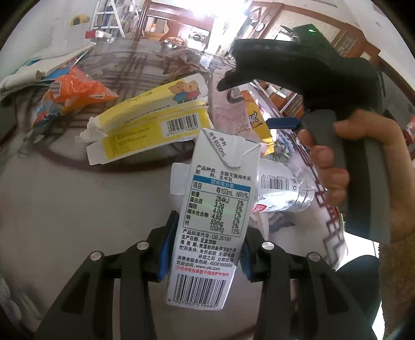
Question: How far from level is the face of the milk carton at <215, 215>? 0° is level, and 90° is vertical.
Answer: 32°

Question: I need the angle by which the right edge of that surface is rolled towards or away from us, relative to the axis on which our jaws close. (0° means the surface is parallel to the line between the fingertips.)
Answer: Away by 4°

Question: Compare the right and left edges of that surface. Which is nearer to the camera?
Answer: Left

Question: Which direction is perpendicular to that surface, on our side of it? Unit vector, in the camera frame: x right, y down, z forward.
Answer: (0.09, -0.15, -0.98)

